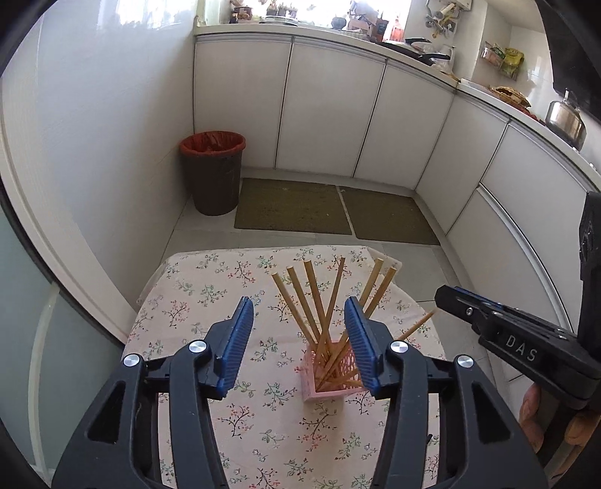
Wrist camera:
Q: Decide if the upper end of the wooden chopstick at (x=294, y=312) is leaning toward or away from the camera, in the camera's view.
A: toward
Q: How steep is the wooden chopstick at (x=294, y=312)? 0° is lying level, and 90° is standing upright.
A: 46 deg
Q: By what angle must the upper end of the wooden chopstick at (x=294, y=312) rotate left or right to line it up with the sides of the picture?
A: turn it 29 deg right
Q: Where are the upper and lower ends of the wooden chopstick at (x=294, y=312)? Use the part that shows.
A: (x=273, y=273) and (x=316, y=350)
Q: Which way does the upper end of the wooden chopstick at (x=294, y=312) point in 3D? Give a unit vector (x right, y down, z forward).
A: x=-0.41, y=-0.88, z=-0.26
